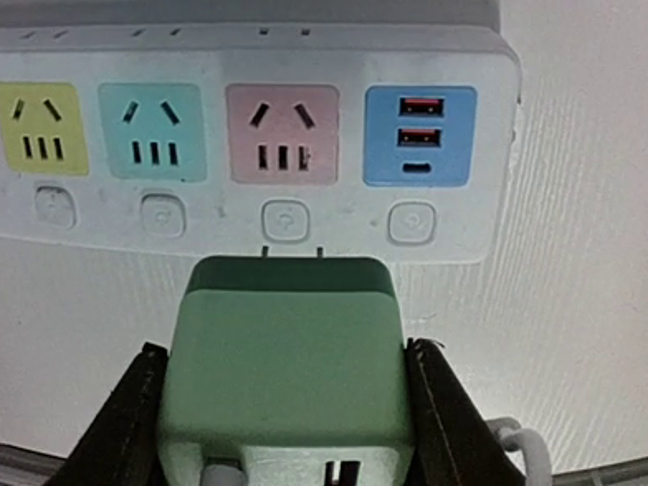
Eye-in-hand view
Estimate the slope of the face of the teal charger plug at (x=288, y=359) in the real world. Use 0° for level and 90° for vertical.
82 deg
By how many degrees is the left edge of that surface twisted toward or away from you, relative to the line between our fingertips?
2 deg toward
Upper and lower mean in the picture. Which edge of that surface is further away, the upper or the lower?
Upper
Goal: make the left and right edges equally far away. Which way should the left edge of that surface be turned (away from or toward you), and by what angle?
Turn it 2 deg away from me
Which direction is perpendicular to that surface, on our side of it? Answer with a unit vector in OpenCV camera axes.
(0.07, -0.74, -0.67)
